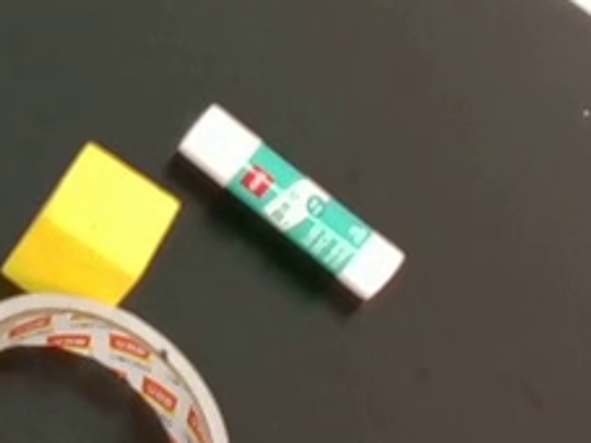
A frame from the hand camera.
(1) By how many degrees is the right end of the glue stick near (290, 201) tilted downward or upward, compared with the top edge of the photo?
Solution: 39° downward
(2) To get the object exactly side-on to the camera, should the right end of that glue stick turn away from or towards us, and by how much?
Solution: turn it 2° towards us
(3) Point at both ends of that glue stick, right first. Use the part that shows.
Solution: (389, 280) and (195, 124)
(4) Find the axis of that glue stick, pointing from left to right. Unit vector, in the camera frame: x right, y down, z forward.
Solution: x=0.77, y=0.64, z=0.05
